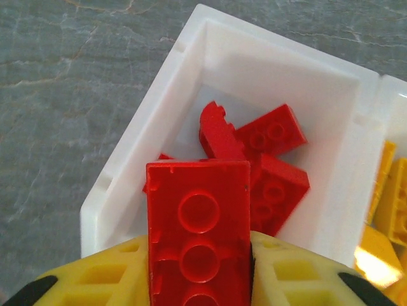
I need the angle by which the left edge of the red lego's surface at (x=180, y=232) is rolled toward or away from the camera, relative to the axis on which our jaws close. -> Toward by 5°
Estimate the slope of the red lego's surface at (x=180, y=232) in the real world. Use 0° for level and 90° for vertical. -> 14°
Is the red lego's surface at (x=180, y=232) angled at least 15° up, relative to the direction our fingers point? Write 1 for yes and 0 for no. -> 1
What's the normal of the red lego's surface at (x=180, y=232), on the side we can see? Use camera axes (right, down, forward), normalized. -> (0.07, -0.02, -1.00)
